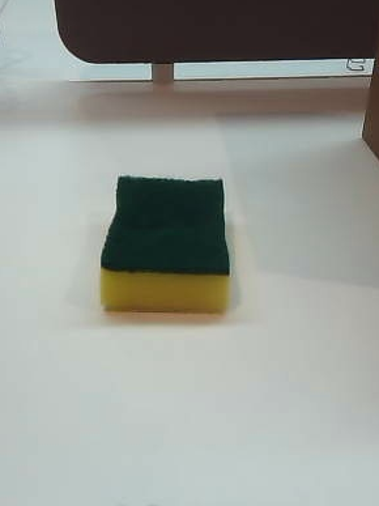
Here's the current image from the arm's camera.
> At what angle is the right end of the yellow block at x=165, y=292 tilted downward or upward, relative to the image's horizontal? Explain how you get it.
Ends: right x=229, y=294; left x=100, y=290
Result: downward by 2 deg
